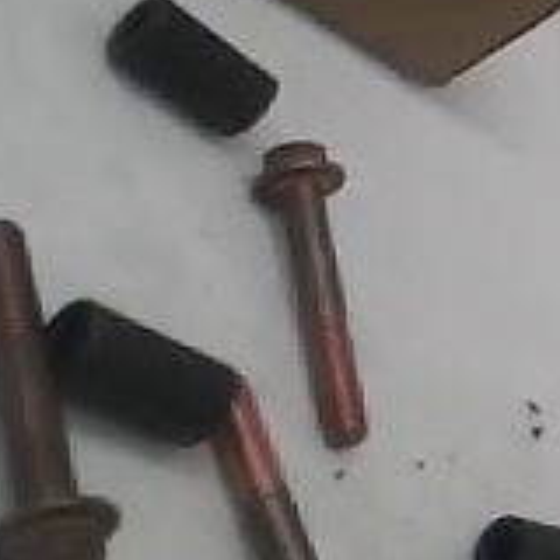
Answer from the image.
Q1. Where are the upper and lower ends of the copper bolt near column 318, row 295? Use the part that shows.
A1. column 287, row 144 and column 348, row 448

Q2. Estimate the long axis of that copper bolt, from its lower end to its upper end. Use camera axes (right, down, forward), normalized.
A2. (-0.17, -0.87, 0.45)

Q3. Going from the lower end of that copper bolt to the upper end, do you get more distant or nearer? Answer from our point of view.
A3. more distant

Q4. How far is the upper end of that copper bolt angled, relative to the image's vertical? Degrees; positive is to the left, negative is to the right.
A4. 11

